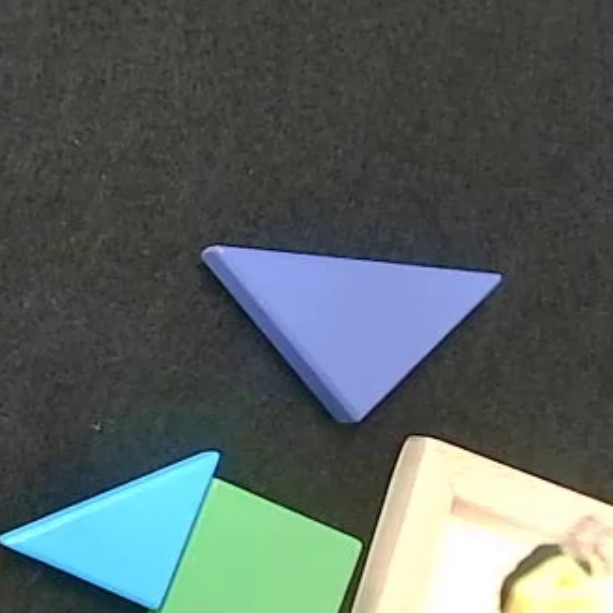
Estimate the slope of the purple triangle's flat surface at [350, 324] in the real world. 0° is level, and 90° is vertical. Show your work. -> Normal (right, down, forward): (0.46, -0.14, -0.88)
Up: (0.48, -0.13, -0.87)
Result: 1°
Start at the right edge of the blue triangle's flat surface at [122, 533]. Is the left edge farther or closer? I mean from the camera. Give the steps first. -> Normal (right, down, forward): (0.47, -0.14, -0.87)
Result: closer
